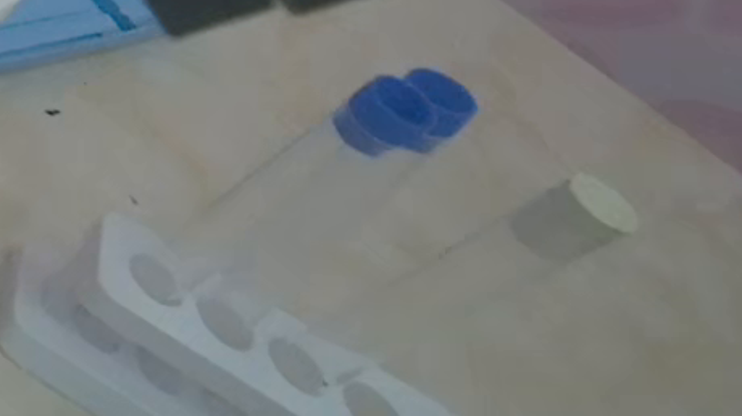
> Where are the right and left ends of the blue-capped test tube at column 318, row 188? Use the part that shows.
column 450, row 77 and column 195, row 291
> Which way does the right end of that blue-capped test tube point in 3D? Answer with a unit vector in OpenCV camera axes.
[0.50, -0.49, -0.71]
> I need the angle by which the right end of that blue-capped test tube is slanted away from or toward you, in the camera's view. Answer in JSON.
{"direction": "toward", "degrees": 47}
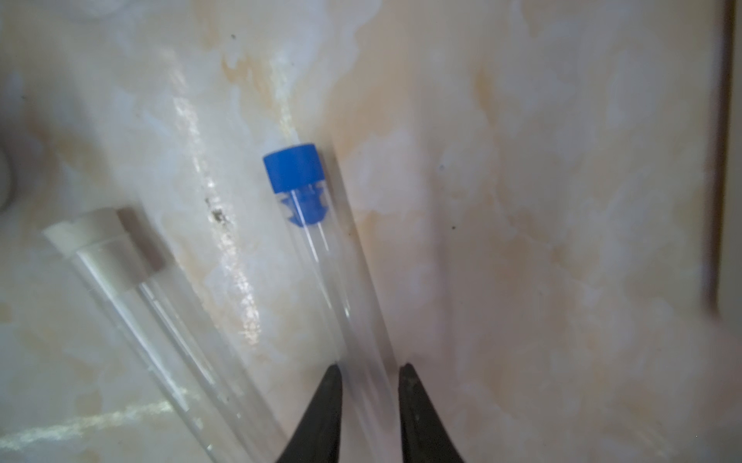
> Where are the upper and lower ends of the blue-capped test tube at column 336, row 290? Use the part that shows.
column 287, row 148 and column 395, row 459
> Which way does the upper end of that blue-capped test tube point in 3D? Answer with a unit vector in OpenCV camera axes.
[-0.29, -0.92, -0.25]
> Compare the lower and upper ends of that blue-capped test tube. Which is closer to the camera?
upper
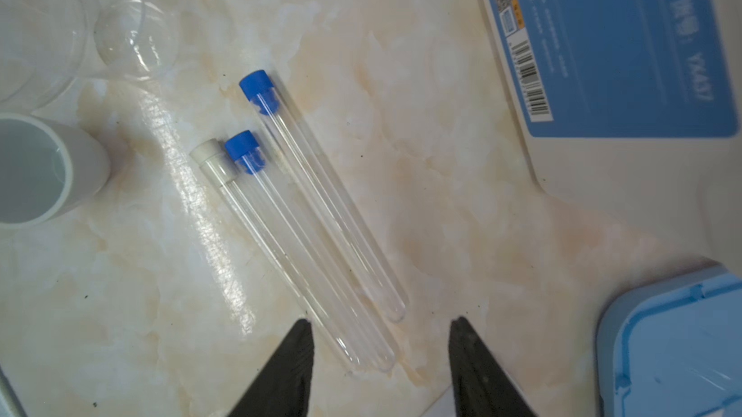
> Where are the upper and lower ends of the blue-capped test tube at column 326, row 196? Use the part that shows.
column 248, row 74 and column 403, row 317
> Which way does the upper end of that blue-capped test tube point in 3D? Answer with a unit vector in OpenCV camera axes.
[-0.54, -0.80, -0.26]
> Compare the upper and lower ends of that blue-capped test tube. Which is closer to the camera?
upper
